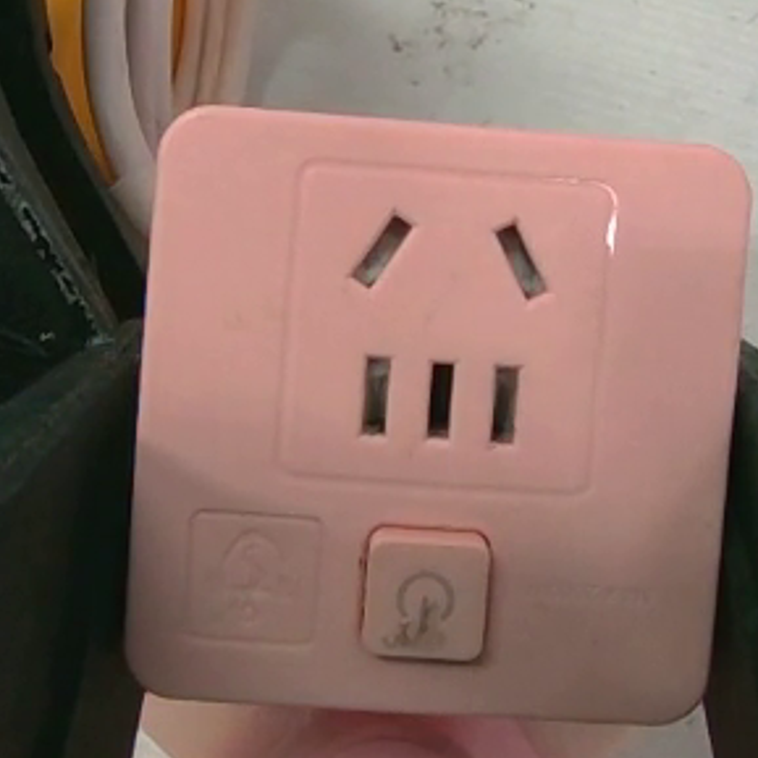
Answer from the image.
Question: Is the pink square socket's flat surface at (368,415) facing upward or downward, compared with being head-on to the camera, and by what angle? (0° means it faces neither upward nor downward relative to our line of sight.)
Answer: Downward by 8 degrees

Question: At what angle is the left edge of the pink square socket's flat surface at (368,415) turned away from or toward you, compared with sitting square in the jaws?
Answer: Toward me by 1 degree

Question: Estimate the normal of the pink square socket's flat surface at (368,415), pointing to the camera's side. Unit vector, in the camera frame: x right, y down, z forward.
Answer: [-0.03, 0.11, -0.99]

